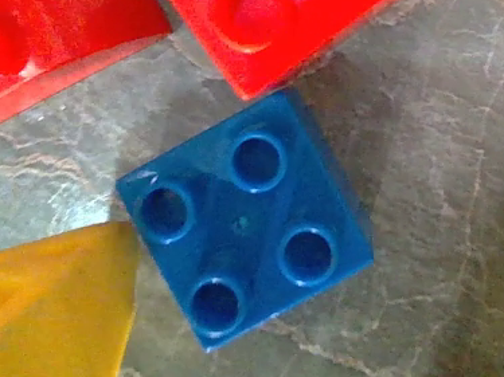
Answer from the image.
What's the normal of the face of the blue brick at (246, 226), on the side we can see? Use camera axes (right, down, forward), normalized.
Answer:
(-0.25, 0.12, -0.96)
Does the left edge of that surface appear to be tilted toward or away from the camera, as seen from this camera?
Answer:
away
